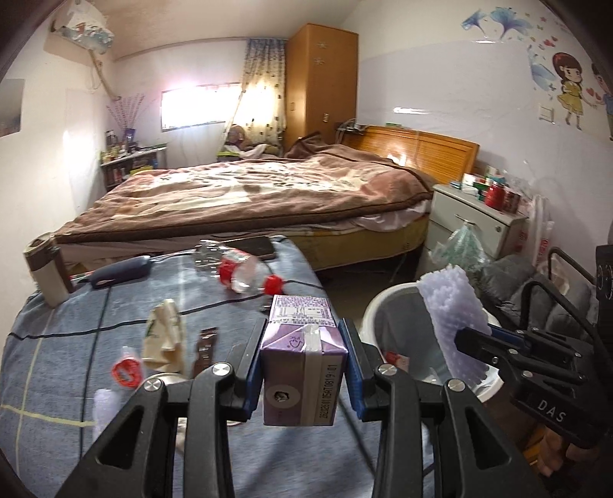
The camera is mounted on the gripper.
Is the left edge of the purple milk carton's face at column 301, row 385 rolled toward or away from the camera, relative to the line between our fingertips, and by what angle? 0 degrees
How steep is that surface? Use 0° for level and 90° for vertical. 66 degrees
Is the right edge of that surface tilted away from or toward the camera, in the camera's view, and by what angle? 1 degree away
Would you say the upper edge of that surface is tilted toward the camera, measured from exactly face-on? yes
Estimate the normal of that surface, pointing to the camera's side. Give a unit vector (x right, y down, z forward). x=0.03, y=0.08, z=-1.00
